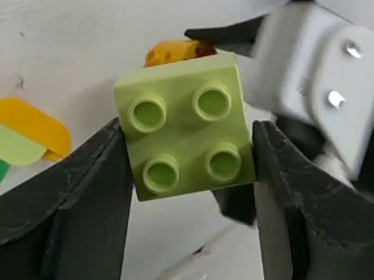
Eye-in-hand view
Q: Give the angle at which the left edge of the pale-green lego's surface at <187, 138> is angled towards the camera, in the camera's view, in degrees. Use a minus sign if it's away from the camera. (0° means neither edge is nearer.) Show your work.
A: Normal (right, down, forward): x=-0.07, y=0.30, z=-0.95
Result: -4
